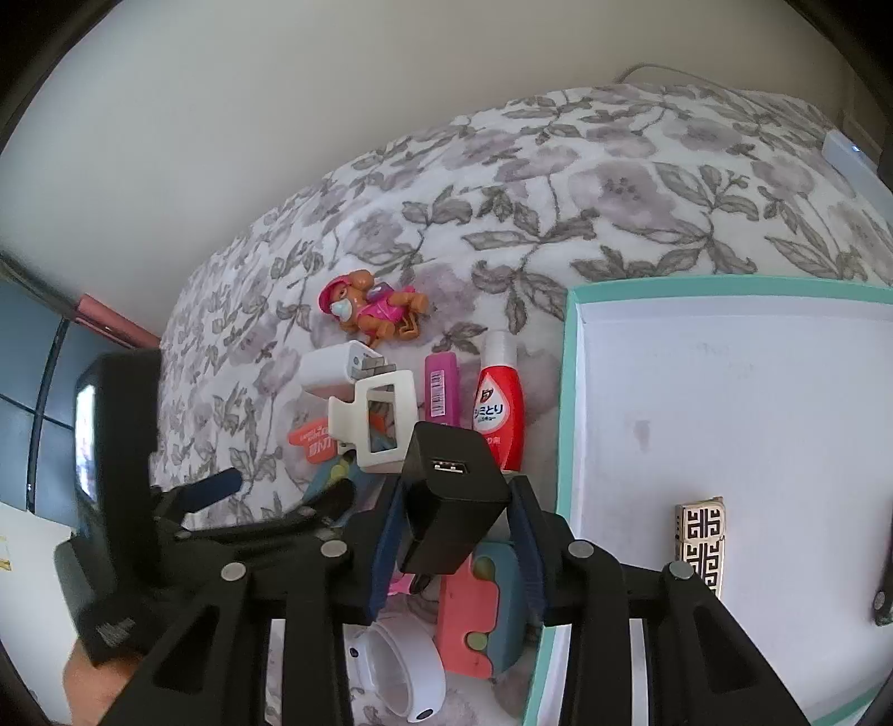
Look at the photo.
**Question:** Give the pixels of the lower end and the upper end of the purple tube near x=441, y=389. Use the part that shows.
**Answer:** x=442, y=427 and x=441, y=352

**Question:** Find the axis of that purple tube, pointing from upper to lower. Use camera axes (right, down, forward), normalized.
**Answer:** [0.02, 0.90, -0.44]

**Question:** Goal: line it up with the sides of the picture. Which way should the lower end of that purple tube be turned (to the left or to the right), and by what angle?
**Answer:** Turn it 1 deg to the left

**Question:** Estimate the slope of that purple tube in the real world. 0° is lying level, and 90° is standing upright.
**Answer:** 0 deg

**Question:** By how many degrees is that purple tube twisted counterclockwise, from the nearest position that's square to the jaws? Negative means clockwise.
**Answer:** 2

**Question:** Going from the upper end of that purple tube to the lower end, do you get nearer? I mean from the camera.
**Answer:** Yes

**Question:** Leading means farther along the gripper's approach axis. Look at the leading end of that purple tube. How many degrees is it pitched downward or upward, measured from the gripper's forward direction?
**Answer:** 54 deg upward

